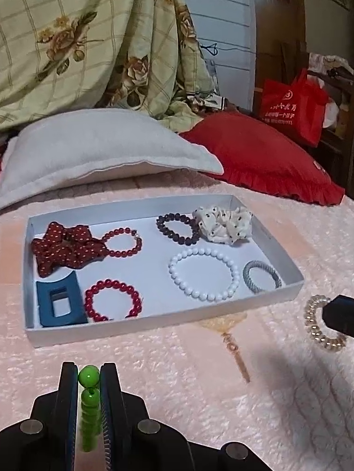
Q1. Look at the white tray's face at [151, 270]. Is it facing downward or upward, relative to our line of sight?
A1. up

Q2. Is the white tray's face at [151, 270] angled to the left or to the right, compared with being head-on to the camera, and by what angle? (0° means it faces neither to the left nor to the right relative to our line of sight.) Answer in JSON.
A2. {"direction": "right", "degrees": 6}

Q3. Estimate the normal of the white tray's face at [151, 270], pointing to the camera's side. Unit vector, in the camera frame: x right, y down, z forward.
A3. [0.12, -0.80, -0.59]

